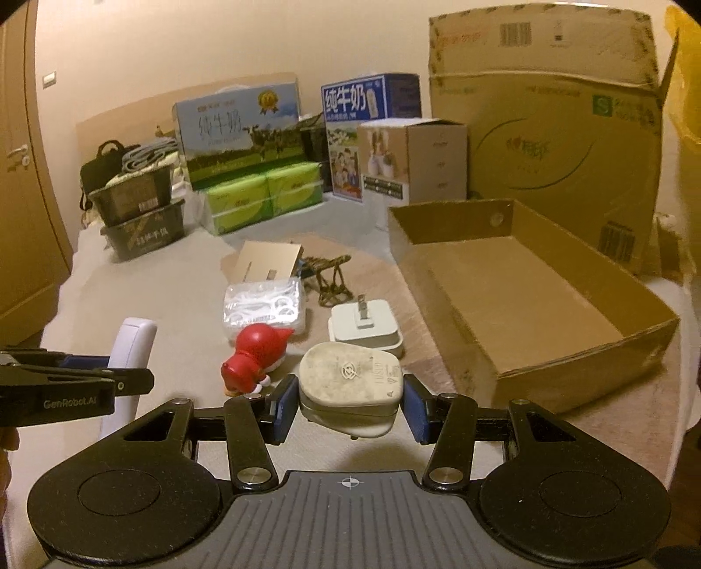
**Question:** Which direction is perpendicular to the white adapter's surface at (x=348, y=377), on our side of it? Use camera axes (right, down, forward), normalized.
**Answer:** x=0.02, y=-0.72, z=-0.69

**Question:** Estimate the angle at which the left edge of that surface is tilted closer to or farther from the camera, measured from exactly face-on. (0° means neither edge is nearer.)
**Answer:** 1 deg closer.

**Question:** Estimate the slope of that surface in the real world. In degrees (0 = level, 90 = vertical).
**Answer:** 14 deg.

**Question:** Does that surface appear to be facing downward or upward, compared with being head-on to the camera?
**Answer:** Up.

